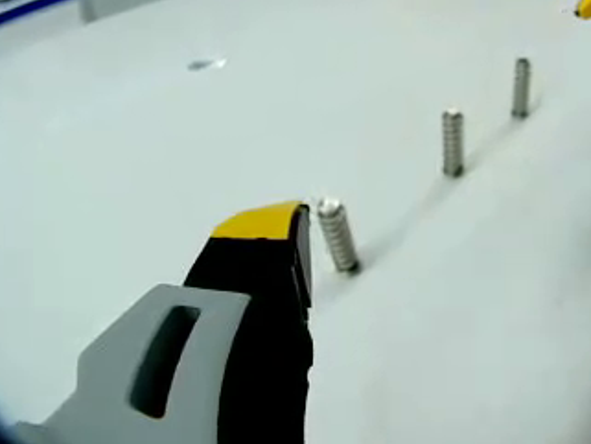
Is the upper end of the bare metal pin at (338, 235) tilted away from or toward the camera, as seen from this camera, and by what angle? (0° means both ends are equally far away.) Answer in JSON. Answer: {"direction": "toward", "degrees": 49}
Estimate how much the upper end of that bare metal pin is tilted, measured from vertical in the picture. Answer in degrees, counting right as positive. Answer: -17
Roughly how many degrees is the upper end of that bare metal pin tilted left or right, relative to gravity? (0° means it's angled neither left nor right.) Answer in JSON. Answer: {"direction": "right", "degrees": 1}
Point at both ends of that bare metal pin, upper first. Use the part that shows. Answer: (327, 198) and (349, 272)
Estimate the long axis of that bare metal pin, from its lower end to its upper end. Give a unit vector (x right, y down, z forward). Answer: (-0.22, -0.67, -0.71)
